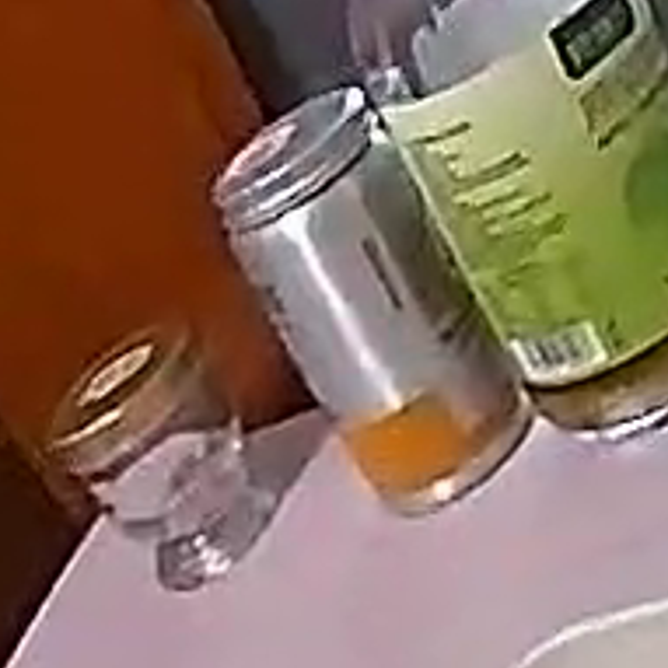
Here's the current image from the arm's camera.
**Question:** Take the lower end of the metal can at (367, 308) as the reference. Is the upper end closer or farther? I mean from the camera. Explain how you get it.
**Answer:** Ends: upper (273, 123); lower (468, 491)
Axis, lower to upper (right, down, forward): (-0.51, -0.81, -0.29)
Result: Closer.

